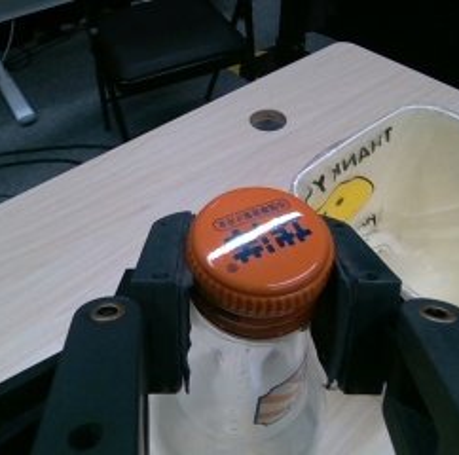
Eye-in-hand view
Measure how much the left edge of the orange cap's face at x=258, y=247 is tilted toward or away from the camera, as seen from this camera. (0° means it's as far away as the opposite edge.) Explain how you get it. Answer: Normal (right, down, forward): x=-0.01, y=-0.69, z=-0.73
Result: 4° toward
